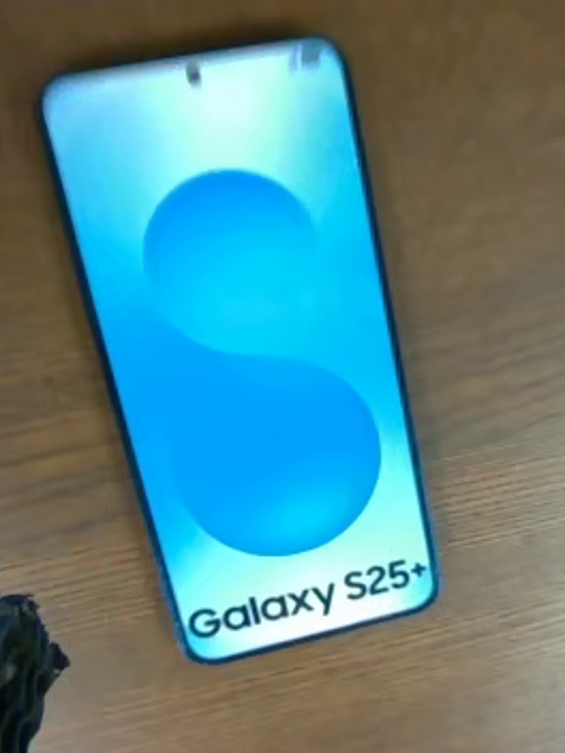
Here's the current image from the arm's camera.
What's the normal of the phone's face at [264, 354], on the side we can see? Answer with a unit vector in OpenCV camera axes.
[0.04, 0.18, -0.98]

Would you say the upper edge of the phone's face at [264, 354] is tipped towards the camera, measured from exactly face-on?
yes

